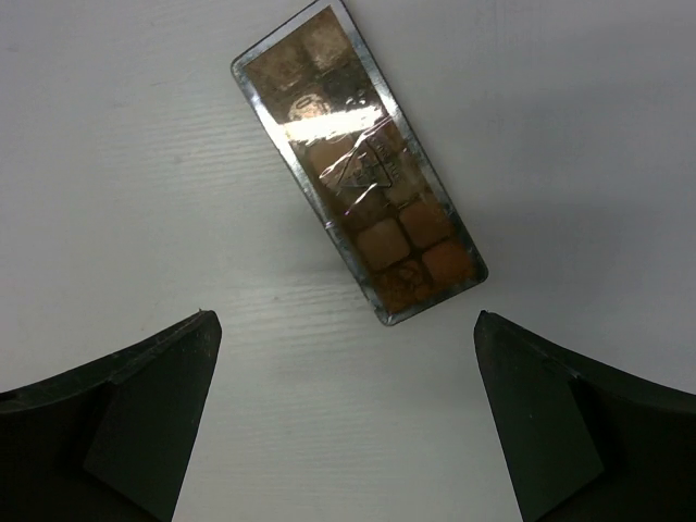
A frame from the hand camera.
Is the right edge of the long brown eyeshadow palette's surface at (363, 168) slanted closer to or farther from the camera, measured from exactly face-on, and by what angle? 4 degrees closer to the camera
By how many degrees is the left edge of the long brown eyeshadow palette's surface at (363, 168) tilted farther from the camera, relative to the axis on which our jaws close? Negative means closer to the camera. 5
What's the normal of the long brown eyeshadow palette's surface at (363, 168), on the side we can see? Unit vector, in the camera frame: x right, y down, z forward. x=-0.10, y=0.27, z=-0.96
